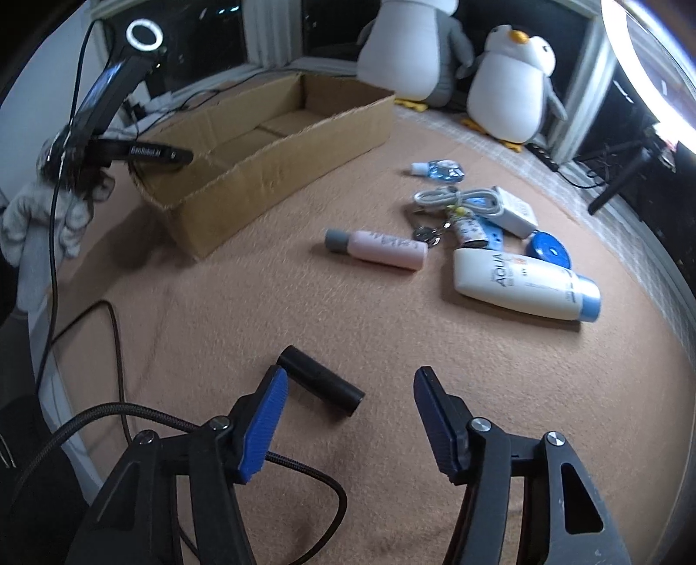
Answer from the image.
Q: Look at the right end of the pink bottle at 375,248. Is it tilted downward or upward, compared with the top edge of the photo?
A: Down.
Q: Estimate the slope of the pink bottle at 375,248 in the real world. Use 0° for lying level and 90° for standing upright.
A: 4°.
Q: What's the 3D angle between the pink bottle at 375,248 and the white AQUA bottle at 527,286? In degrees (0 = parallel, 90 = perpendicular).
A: 1°.
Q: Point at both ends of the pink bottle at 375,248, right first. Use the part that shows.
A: 426,258 and 324,239
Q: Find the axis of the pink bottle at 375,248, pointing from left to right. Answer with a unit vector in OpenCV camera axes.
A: x=0.96, y=0.19, z=-0.18
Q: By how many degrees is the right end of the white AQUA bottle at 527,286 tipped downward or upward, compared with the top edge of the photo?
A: Down by 15°.
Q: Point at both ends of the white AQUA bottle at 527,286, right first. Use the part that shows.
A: 601,308 and 450,266
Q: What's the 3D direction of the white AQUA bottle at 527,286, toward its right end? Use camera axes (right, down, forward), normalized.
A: x=0.97, y=0.19, z=-0.17
